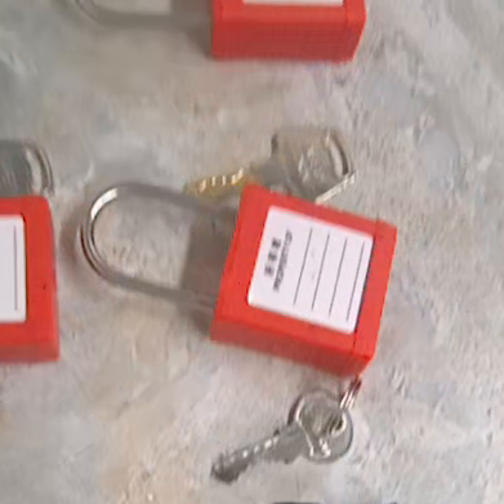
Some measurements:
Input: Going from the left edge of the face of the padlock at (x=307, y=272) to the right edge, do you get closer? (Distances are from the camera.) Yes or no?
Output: no
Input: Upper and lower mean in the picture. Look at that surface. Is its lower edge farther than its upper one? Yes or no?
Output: no
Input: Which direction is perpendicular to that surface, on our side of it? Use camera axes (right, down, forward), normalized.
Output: x=0.11, y=-0.35, z=-0.93
